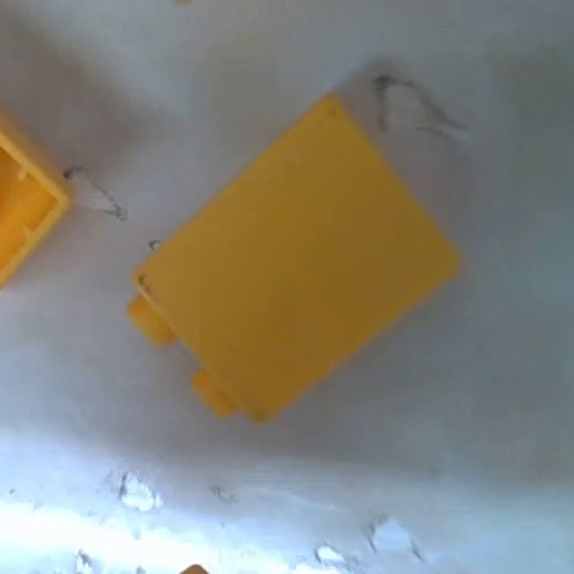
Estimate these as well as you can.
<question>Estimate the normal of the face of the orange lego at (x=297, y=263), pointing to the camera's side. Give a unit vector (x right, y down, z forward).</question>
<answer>x=0.07, y=0.09, z=-0.99</answer>
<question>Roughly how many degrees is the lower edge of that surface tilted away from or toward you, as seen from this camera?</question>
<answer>4° away</answer>
